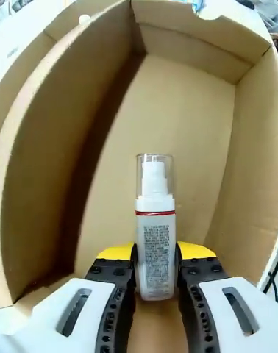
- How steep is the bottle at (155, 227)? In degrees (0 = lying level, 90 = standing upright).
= 2 degrees
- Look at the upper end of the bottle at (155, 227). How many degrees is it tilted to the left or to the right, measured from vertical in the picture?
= left by 1 degree
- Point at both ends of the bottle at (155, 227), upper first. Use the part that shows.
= (154, 153) and (156, 300)
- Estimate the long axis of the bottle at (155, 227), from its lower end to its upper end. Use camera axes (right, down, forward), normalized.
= (0.00, -1.00, 0.08)
